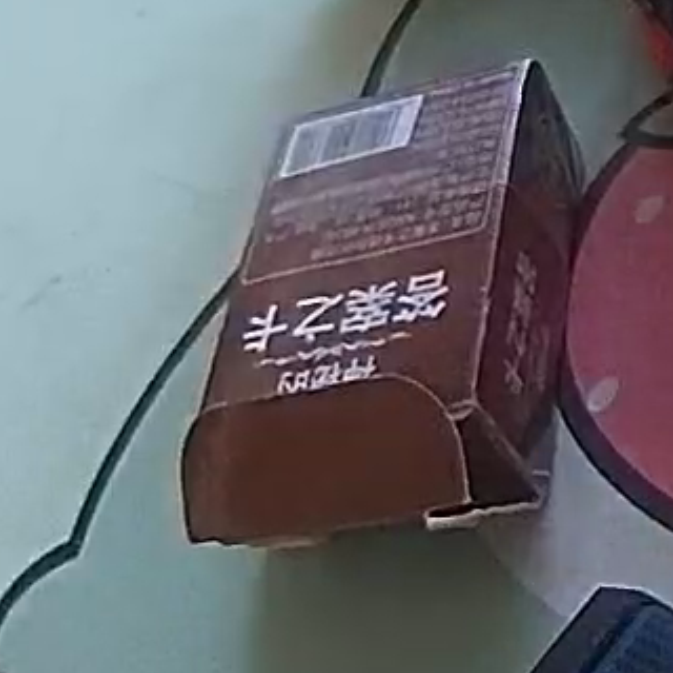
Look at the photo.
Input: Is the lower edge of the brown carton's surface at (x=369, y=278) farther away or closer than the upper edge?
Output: Closer
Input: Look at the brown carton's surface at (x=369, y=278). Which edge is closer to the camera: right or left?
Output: Right
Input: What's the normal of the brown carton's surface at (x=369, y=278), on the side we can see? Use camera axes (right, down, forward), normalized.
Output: [-0.49, -0.62, -0.61]
